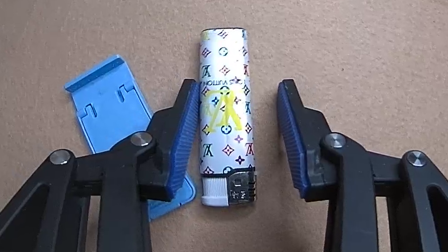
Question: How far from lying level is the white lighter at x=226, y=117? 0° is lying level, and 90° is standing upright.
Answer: 3°.

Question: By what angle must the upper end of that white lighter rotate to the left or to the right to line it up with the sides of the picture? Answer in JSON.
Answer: {"turn": "right", "degrees": 1}

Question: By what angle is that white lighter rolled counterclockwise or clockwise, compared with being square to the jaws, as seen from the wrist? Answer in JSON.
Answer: {"direction": "CCW", "degrees": 2}

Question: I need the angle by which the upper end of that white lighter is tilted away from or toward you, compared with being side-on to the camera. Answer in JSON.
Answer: {"direction": "away", "degrees": 6}

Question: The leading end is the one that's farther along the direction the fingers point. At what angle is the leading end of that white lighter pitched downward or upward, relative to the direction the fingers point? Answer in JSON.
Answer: {"direction": "up", "degrees": 49}

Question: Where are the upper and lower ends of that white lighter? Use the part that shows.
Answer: x=225, y=28 and x=227, y=206

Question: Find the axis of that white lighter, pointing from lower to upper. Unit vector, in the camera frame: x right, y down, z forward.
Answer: [-0.01, -1.00, 0.06]

